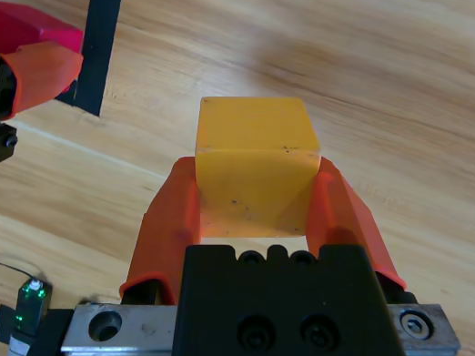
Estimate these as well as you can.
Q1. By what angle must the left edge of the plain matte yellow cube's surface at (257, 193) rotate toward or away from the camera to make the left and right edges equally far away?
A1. turn it away from the camera by 4°

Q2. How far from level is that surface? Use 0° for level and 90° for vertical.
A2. 14°

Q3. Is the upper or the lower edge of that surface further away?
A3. the lower edge

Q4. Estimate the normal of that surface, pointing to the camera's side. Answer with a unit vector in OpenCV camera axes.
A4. (0.00, 0.61, -0.79)

